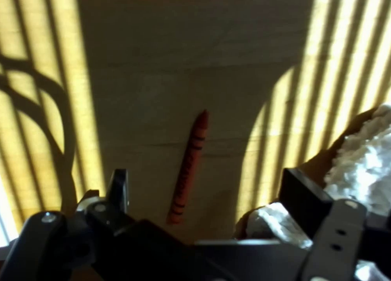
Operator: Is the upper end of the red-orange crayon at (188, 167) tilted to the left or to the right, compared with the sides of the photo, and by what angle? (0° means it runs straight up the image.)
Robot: Right by 15°
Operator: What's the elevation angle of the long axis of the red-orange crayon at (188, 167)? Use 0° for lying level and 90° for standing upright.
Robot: 2°
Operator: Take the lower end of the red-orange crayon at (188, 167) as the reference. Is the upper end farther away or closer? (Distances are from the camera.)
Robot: Closer
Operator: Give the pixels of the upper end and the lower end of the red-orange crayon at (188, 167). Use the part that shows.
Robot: (204, 109) and (172, 225)
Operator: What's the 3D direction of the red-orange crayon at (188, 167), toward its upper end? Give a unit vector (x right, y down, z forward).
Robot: x=0.25, y=-0.91, z=-0.33
